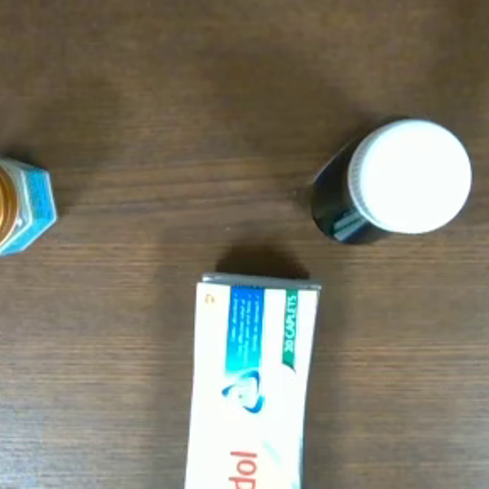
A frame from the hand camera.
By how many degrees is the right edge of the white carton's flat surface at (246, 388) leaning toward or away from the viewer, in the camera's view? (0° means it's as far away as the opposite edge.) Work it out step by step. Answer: Normal (right, down, forward): [-0.06, 0.07, -1.00]
Result: Toward the viewer by 3 degrees.
